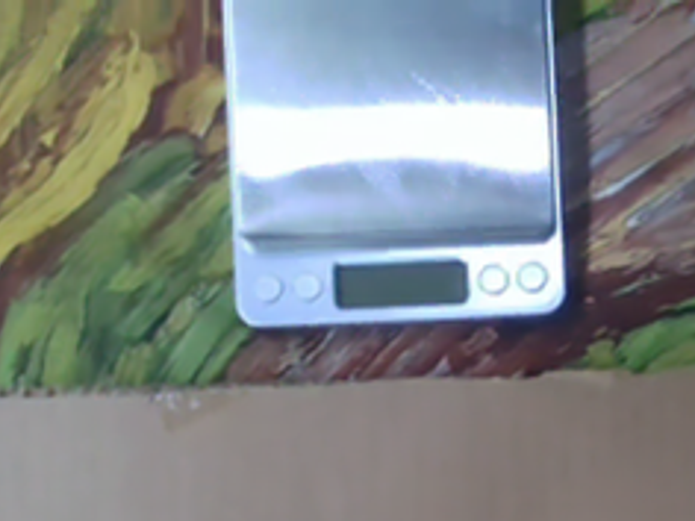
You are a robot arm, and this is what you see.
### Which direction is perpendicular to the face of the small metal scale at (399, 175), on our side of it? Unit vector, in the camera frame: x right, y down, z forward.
x=-0.16, y=-0.18, z=-0.97

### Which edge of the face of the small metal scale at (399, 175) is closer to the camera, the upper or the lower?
lower

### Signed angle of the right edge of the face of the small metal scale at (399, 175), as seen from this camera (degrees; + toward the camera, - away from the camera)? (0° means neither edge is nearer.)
7

